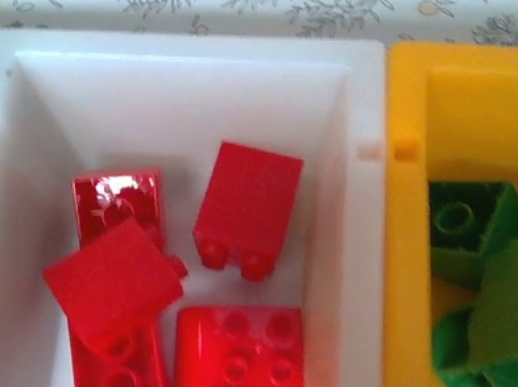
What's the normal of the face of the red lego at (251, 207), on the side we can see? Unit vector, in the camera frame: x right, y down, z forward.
(0.04, -0.38, -0.92)
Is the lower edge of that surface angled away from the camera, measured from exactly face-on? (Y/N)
N
